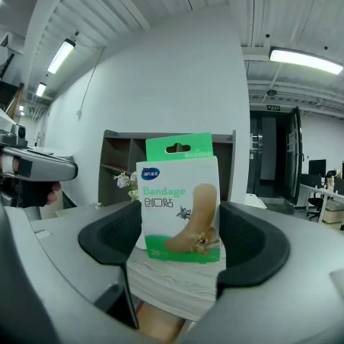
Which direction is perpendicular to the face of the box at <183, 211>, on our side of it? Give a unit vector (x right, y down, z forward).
(-0.20, 0.11, -0.97)
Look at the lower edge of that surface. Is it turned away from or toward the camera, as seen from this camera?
Away
